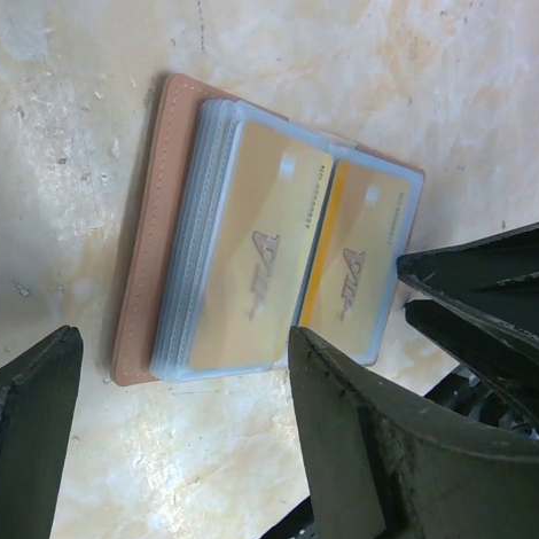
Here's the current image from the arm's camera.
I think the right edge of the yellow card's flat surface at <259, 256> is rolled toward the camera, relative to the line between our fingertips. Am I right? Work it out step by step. Normal (right, down, forward): x=0.74, y=0.24, z=-0.62
Line between the fingertips: x=0.99, y=0.00, z=0.17
Result: no
